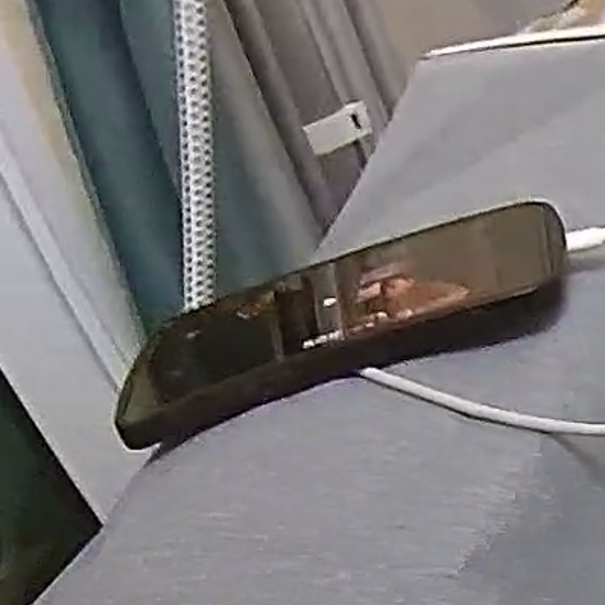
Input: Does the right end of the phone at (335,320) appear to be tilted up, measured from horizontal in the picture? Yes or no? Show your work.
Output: Ends: right (567,249); left (112,411)
Result: yes
